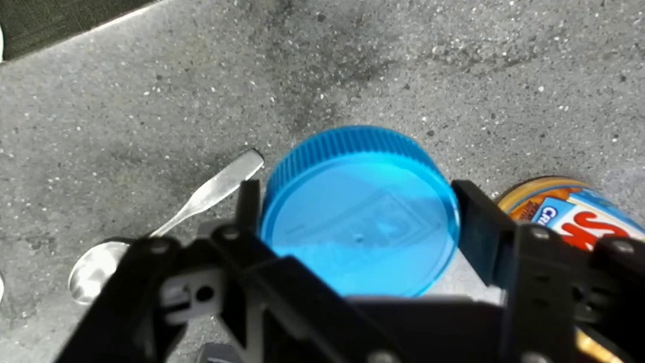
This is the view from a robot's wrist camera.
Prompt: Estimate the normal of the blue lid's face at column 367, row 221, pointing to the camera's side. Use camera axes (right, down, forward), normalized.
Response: (0.08, 0.38, -0.92)

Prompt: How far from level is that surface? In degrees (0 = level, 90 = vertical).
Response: 8°

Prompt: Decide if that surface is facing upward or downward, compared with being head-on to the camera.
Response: down

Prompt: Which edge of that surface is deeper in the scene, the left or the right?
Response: right

